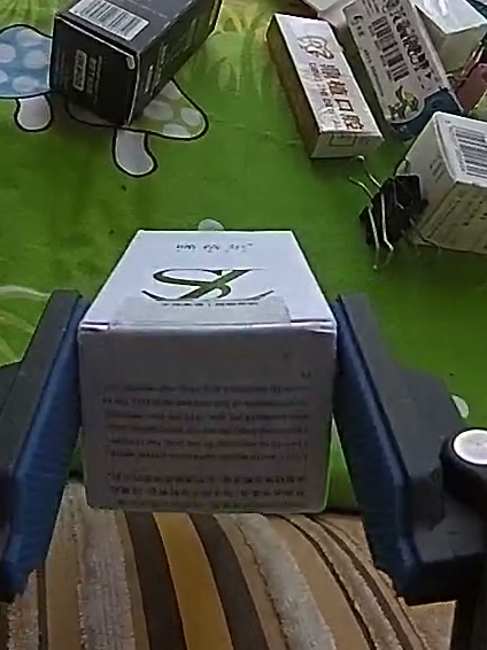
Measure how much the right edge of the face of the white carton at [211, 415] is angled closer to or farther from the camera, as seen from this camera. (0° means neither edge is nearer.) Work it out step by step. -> Normal (right, down, forward): (-0.01, 0.35, -0.94)
Result: 3° closer
